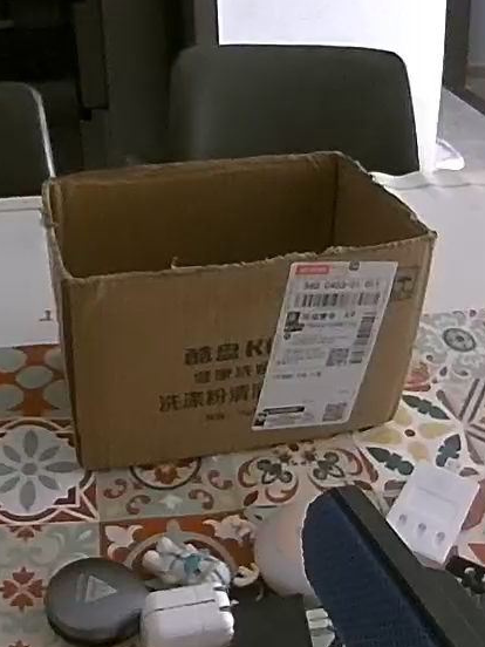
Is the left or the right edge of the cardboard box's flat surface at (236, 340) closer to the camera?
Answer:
left
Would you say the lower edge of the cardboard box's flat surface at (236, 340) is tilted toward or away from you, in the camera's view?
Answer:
away
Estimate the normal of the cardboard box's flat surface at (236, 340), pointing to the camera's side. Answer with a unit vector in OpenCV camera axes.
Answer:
(0.30, 0.56, -0.77)
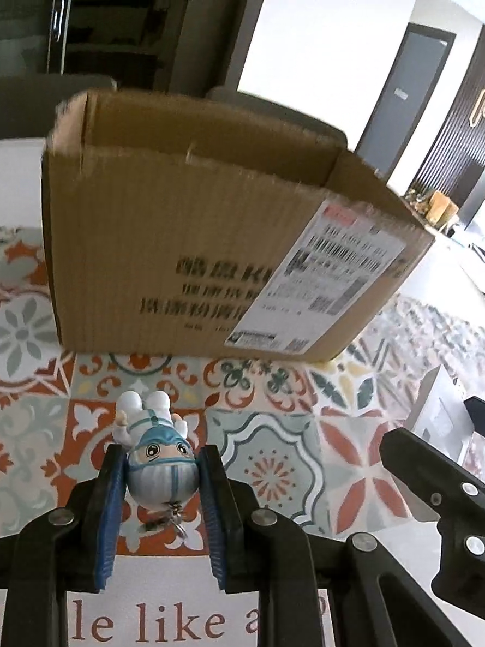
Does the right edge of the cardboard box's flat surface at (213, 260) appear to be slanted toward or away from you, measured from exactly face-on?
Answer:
away
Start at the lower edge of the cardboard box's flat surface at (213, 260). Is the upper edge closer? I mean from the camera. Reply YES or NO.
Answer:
YES
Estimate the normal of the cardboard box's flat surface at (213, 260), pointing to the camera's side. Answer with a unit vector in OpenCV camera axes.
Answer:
(0.18, 0.77, -0.62)
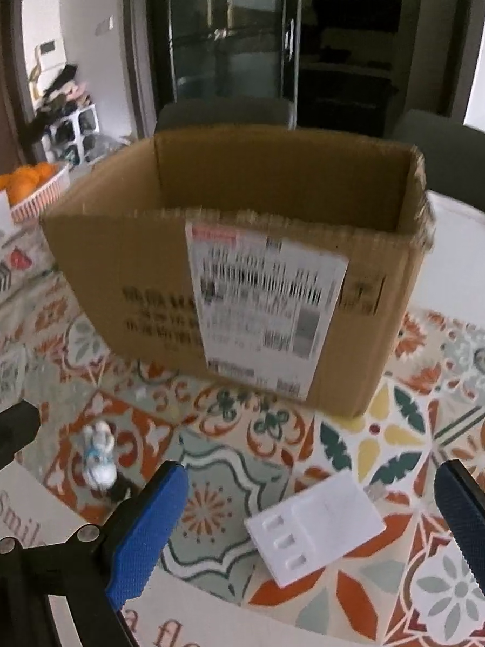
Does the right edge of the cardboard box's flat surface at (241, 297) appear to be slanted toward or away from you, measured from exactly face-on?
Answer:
toward
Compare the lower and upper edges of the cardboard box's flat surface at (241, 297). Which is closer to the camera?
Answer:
upper
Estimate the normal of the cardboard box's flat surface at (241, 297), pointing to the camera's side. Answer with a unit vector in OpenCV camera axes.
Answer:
(-0.38, 0.72, -0.58)
